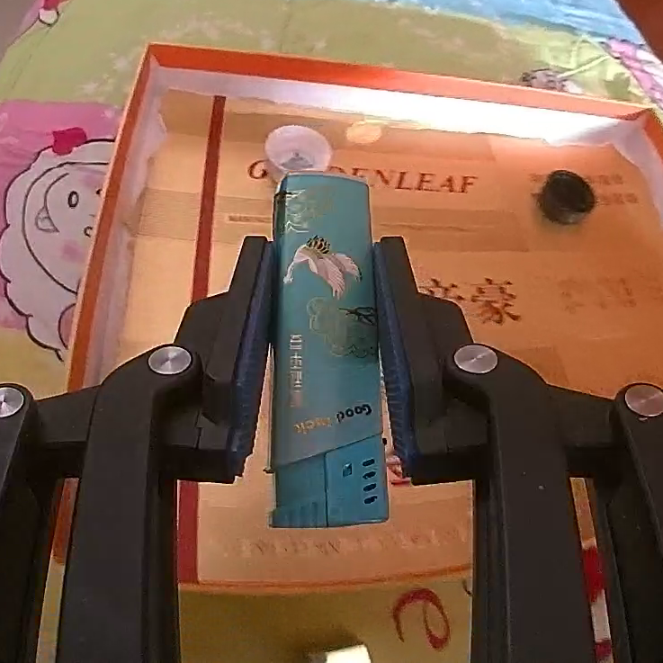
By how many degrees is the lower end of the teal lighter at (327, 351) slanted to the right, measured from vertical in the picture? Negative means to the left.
1
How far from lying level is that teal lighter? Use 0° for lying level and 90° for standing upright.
9 degrees
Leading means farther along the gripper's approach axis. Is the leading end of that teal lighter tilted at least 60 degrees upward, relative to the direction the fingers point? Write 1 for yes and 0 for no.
0
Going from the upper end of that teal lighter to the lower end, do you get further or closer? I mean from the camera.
Closer
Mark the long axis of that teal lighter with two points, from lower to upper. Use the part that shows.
(331, 527) and (324, 172)
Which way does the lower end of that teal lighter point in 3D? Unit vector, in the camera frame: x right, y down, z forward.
x=0.02, y=0.97, z=-0.25
